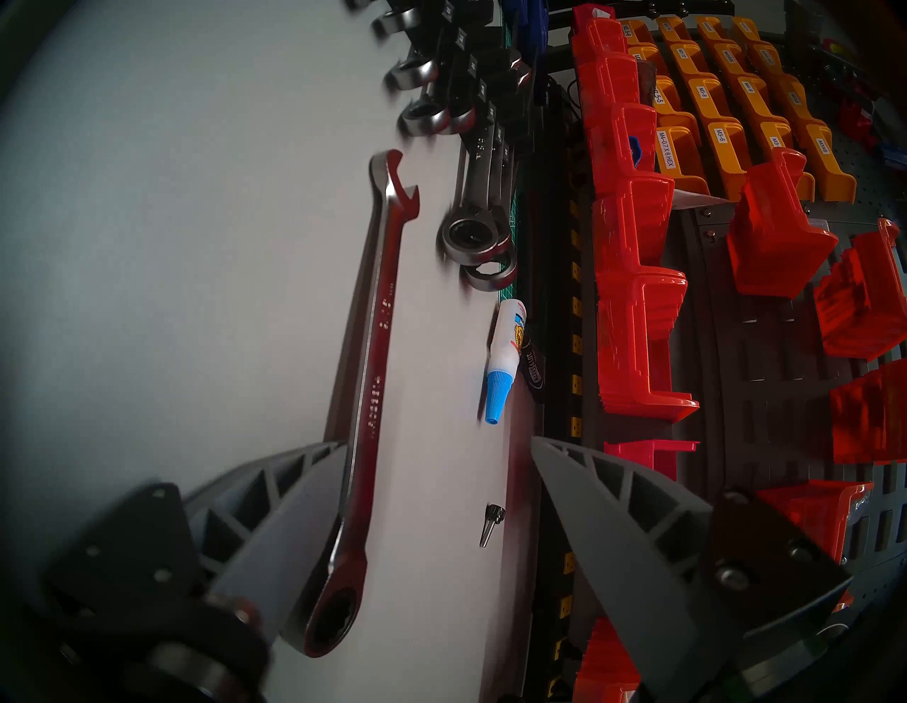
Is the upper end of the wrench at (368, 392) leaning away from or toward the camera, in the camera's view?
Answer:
away
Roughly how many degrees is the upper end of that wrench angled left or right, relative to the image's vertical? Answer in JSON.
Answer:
{"direction": "right", "degrees": 7}
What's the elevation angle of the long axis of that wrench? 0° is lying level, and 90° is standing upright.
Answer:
3°
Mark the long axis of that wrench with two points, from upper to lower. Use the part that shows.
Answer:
(404, 151) and (341, 658)
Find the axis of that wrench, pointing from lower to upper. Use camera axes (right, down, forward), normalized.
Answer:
x=0.06, y=-0.95, z=0.31
